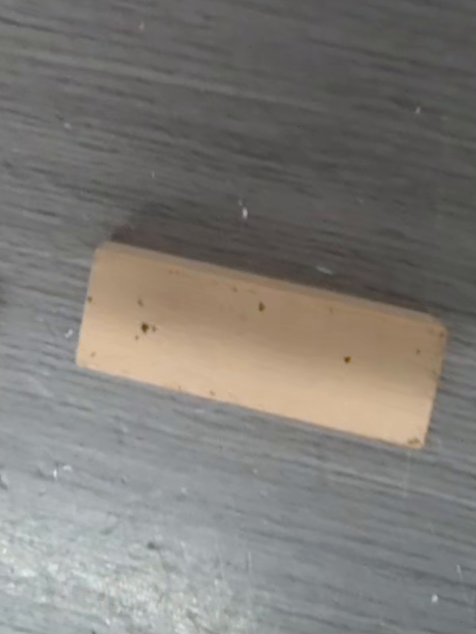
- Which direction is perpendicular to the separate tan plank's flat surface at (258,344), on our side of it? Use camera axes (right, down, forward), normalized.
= x=-0.03, y=0.26, z=-0.97
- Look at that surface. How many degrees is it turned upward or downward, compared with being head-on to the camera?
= 17 degrees down
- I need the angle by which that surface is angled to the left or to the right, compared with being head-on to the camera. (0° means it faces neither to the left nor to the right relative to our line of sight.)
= 0 degrees
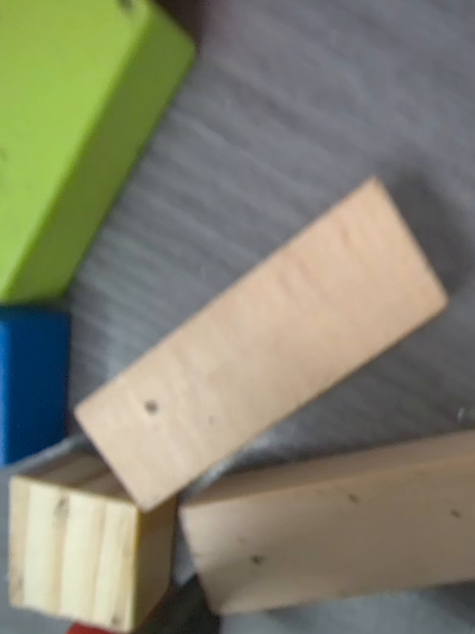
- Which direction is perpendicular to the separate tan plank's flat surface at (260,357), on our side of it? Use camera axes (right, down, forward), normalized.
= x=-0.46, y=0.14, z=-0.88
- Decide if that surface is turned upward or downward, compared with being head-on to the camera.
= down
